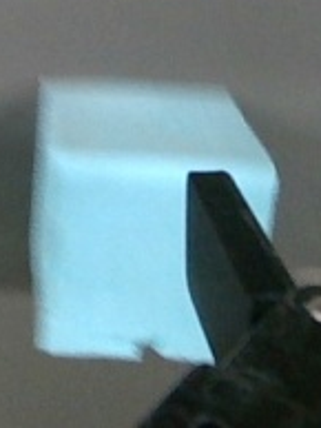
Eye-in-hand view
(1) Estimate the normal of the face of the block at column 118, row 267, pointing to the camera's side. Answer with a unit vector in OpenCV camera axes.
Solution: [0.08, 0.44, -0.89]
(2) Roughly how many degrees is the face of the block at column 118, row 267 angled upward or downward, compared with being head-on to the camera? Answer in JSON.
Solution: {"direction": "down", "degrees": 29}
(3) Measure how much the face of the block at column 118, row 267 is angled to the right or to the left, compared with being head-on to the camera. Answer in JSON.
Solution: {"direction": "right", "degrees": 2}
